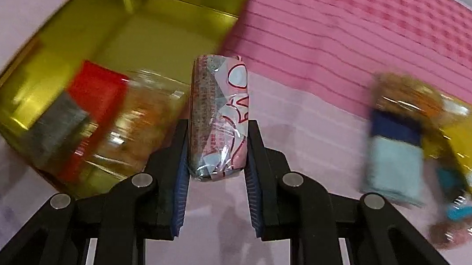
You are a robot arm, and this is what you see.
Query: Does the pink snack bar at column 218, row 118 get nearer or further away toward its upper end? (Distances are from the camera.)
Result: further away
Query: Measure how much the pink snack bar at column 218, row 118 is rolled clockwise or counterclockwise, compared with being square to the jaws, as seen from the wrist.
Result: clockwise by 3°
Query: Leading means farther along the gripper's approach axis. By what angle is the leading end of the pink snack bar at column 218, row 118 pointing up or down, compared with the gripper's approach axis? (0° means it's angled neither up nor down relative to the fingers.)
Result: up by 48°
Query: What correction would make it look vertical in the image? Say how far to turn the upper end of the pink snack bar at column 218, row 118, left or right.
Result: turn it left by 2°
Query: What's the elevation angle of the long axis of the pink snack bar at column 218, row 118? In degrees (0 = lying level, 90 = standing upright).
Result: 10°
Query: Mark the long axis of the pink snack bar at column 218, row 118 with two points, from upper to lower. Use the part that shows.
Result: column 221, row 55 and column 216, row 181
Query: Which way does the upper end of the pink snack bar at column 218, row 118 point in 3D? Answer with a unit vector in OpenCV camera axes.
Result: x=0.01, y=-0.98, z=0.21
